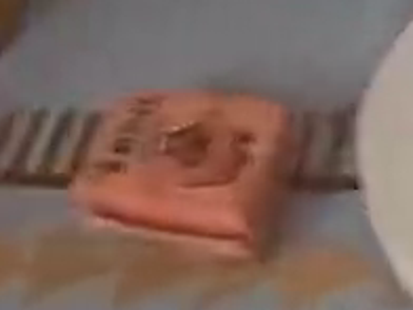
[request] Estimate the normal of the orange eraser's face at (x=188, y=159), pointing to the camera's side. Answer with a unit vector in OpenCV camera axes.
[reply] x=-0.26, y=-0.70, z=-0.67
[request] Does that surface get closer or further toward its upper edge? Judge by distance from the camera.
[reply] further
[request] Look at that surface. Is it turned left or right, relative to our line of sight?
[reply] left
